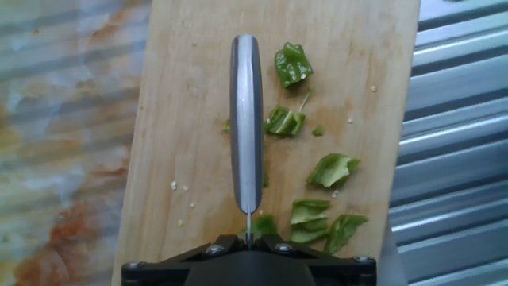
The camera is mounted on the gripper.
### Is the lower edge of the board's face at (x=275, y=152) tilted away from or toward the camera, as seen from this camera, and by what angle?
5 degrees away from the camera

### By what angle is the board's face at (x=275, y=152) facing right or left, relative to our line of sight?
5 degrees right

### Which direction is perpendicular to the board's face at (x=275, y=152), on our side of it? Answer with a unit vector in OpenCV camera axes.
[0.03, 0.06, -1.00]

